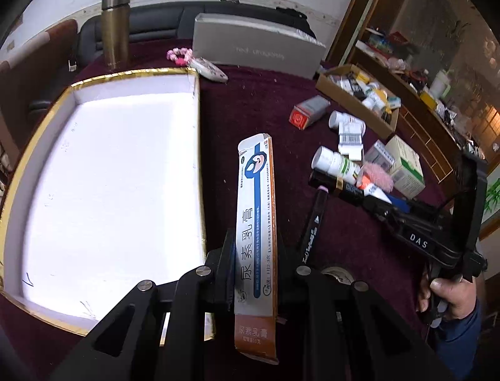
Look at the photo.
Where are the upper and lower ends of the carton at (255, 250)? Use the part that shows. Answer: (256, 133) and (253, 364)
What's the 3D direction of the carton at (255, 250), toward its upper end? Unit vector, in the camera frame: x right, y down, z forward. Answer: (0.03, -0.82, 0.57)
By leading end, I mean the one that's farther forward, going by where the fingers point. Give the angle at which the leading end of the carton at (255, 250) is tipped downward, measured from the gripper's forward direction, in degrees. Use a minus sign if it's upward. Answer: -39
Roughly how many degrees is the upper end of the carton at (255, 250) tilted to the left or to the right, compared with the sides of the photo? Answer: To the right by 1°.
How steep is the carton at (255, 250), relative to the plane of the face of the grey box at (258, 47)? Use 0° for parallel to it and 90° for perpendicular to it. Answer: 78°.
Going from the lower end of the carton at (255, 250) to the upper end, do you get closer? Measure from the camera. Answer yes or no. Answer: No.
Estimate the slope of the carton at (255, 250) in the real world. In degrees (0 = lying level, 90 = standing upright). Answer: 2°.
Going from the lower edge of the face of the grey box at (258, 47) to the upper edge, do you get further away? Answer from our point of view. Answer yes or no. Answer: No.
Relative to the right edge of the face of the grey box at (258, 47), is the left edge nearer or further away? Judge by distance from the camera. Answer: Nearer.
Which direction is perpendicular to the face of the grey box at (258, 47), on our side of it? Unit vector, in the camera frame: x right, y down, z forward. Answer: (0.17, 0.86, -0.49)
